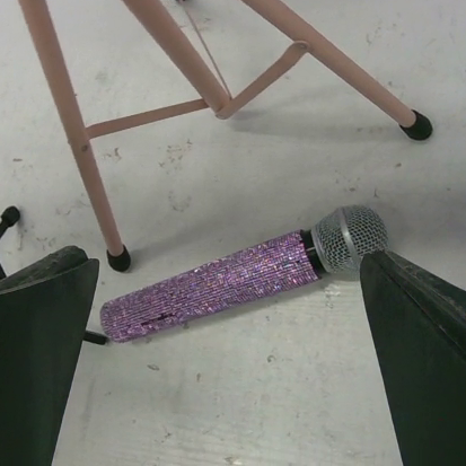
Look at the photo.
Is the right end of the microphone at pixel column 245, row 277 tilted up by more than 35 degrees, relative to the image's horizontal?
no
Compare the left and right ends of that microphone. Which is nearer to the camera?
the right end
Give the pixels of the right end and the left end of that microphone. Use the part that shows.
column 385, row 225 and column 103, row 329
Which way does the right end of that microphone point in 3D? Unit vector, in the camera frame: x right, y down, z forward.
x=0.89, y=-0.35, z=-0.31
